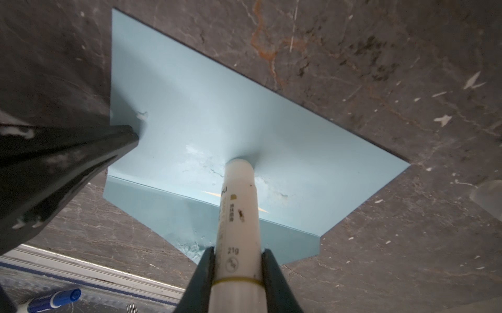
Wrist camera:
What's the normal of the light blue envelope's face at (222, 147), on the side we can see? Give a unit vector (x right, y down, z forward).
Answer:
[0.07, 0.58, -0.81]
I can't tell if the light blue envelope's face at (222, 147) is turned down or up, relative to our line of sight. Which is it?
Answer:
down
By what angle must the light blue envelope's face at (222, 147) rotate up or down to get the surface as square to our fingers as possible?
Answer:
turn it up by 9°
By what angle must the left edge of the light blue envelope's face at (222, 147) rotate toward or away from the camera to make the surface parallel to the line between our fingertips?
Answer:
turn it away from the camera by 1°
